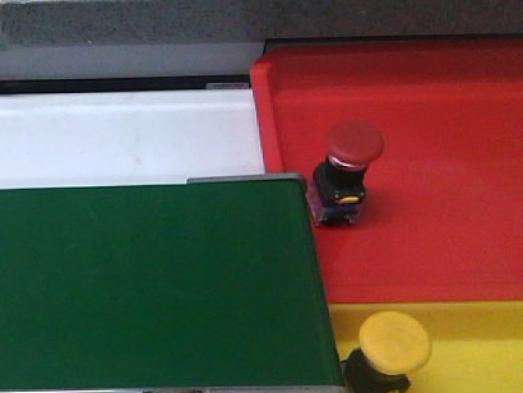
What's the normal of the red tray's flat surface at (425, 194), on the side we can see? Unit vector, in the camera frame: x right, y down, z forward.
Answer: x=0.14, y=-0.65, z=-0.75
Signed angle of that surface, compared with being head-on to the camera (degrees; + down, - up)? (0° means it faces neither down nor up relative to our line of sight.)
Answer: -42
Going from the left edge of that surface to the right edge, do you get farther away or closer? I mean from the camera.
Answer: Farther away
